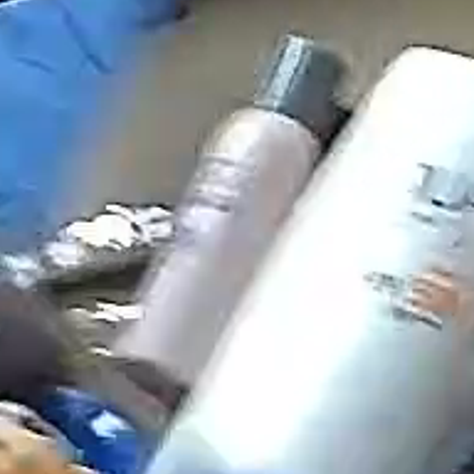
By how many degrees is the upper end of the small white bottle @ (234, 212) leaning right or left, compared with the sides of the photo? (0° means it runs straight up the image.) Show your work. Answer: Ends: upper (321, 44); lower (145, 380)
Result: right by 28 degrees
